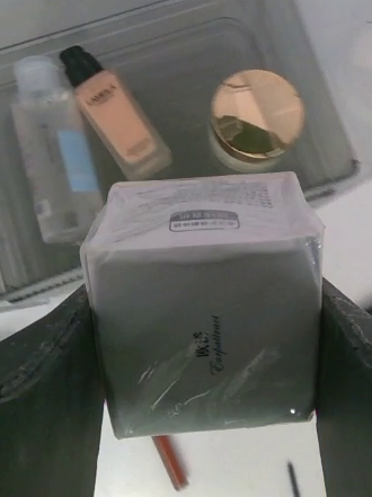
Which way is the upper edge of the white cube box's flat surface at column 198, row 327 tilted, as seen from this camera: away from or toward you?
Toward.
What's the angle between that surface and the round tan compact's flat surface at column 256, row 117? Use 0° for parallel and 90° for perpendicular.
23 degrees.
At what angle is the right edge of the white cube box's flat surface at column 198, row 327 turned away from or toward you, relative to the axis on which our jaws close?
Away by 3 degrees.
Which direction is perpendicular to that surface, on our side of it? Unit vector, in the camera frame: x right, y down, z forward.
(-0.01, 0.35, -0.94)
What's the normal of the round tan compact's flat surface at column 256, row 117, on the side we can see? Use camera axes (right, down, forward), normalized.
(-0.08, -0.03, -1.00)
